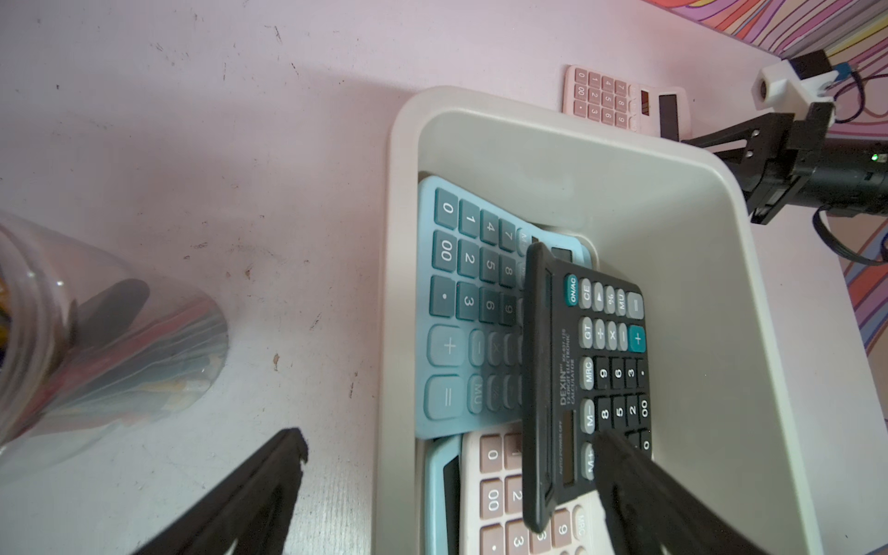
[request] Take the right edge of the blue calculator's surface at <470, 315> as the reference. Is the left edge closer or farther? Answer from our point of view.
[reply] closer
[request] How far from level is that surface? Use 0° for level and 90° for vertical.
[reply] 22°
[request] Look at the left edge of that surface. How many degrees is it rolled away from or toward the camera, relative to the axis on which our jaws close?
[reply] toward the camera by 40°
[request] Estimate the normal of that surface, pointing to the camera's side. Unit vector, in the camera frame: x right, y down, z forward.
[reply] (0.64, -0.13, -0.76)
